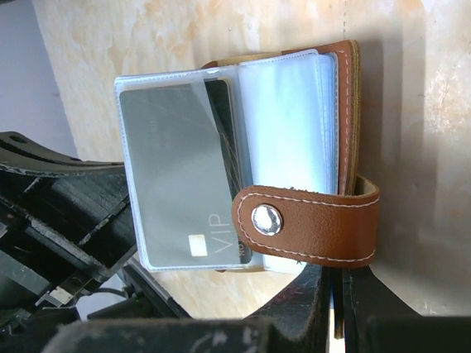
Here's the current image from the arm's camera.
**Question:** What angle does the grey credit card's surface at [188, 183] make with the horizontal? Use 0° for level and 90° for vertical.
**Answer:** 31°

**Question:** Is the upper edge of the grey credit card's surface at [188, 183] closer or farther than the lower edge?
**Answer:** Closer

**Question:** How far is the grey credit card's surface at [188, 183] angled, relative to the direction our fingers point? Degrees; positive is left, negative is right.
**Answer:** 16

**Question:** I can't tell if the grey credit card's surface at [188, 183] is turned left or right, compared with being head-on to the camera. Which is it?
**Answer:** Left

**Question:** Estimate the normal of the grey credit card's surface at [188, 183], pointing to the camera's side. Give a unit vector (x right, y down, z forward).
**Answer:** x=-0.50, y=0.20, z=-0.84

